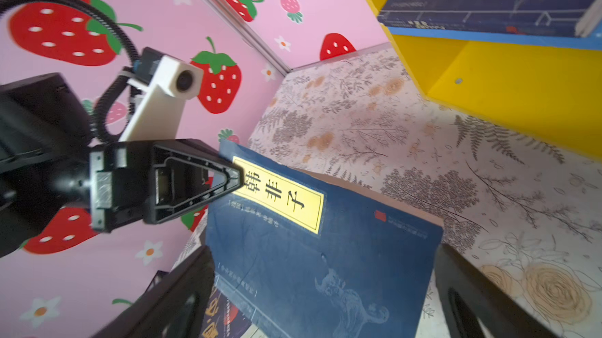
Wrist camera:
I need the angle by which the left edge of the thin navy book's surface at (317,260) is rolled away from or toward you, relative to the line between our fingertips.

27 degrees away

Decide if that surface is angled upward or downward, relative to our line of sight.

Down

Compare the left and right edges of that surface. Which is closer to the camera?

Right

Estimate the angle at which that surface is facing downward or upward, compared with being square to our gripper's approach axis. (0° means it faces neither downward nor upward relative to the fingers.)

29 degrees up

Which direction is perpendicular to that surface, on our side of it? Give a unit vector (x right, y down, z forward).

(-0.54, 0.10, -0.84)

